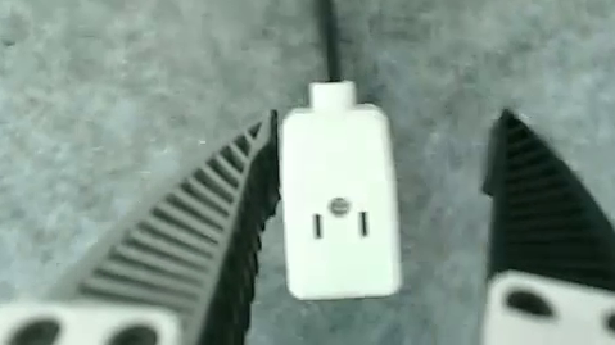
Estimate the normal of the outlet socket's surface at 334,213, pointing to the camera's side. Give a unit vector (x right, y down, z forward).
(0.01, 0.29, -0.96)

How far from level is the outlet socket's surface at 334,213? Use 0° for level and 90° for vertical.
9°

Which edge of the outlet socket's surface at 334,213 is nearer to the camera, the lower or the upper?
upper

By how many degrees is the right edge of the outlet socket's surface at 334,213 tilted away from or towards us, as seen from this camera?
3° away

